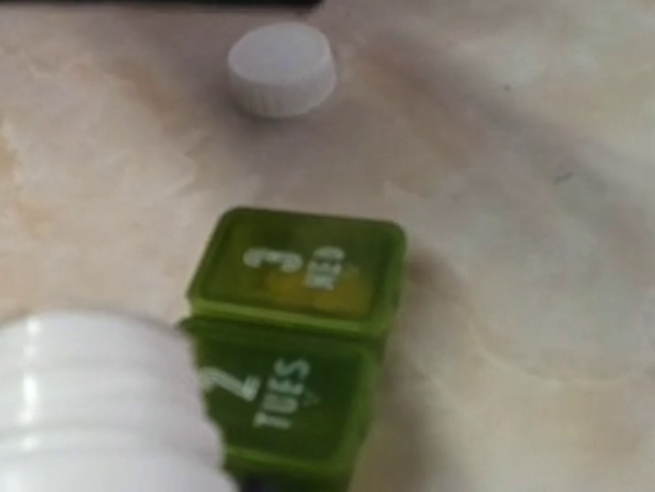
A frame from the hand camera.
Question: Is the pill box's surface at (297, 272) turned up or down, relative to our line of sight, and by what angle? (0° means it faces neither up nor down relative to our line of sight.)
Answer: 42 degrees up

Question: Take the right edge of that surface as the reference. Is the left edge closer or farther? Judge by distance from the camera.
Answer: farther

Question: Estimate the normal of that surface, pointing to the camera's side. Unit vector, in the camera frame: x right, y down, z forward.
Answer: (-0.12, -0.68, -0.72)

